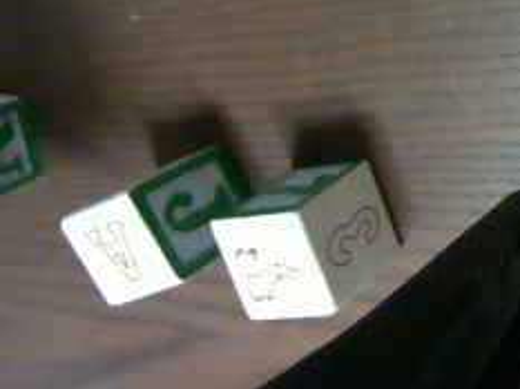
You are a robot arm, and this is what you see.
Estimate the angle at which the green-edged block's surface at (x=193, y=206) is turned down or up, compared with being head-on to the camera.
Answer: 13 degrees up.
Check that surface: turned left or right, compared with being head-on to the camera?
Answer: Right.
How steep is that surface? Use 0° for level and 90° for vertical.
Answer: 89 degrees.
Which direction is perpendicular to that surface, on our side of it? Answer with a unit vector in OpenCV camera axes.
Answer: [0.60, -0.20, -0.77]
